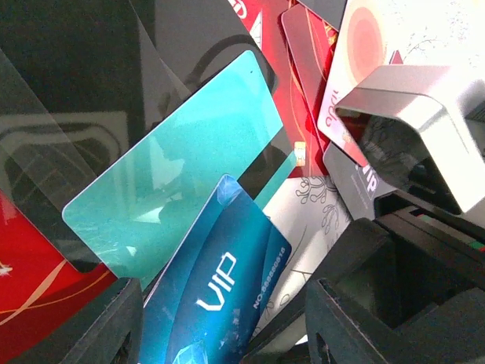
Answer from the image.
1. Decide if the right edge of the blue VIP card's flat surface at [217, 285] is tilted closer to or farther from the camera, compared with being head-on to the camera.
Farther.
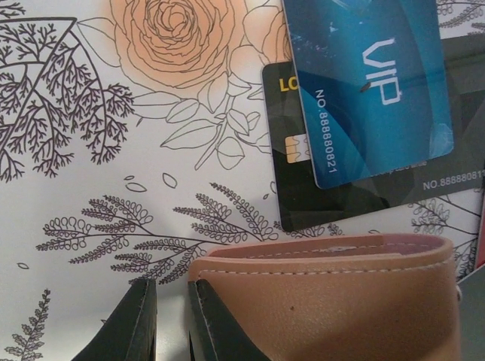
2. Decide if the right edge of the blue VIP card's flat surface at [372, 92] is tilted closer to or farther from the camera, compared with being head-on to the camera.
Farther.
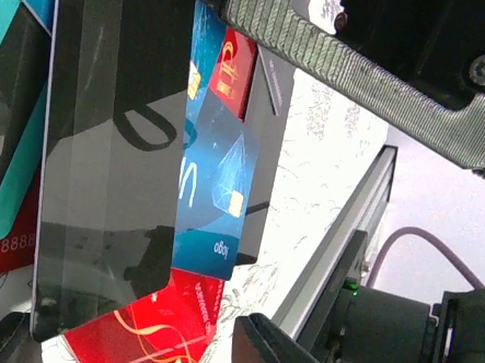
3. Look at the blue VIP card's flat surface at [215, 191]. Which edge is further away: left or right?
Right.
